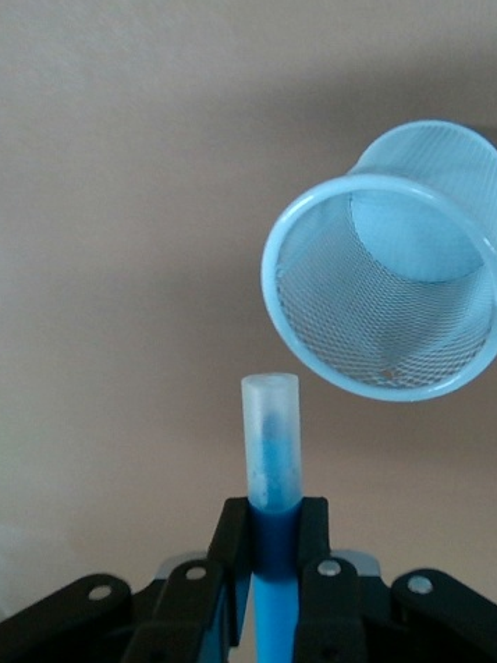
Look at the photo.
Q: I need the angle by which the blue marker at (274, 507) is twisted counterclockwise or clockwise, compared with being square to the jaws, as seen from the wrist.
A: 0 degrees
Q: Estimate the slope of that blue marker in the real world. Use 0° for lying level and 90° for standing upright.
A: 24 degrees
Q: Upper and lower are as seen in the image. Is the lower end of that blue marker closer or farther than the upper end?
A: farther
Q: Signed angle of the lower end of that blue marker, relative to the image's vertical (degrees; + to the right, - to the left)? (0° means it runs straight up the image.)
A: 2
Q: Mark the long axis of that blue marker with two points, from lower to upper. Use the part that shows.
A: (278, 662) and (270, 373)
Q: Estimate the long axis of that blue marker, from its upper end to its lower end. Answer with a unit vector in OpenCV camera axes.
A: [0.03, 0.99, 0.11]
